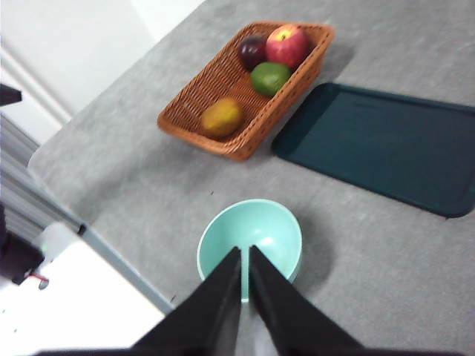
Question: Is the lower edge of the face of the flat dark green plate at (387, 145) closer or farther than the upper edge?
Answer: closer

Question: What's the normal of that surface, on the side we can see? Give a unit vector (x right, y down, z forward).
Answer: (-0.35, -0.59, -0.73)

